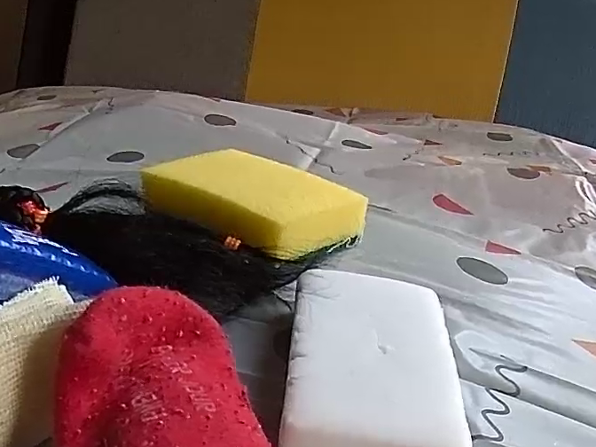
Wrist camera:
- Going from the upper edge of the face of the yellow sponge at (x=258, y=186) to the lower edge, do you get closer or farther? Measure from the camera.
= closer
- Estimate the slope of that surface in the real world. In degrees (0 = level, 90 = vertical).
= 3 deg
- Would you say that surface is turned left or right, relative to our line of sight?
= right
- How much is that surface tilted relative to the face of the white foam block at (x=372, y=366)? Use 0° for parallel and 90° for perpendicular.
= 2 deg
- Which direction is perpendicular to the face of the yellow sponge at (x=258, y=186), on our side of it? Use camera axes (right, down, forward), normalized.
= x=0.12, y=-0.90, z=-0.43
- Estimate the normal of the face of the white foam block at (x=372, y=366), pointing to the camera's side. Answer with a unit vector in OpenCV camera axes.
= x=0.10, y=-0.91, z=-0.41
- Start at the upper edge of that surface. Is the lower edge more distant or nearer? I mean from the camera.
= nearer
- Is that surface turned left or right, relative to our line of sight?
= right
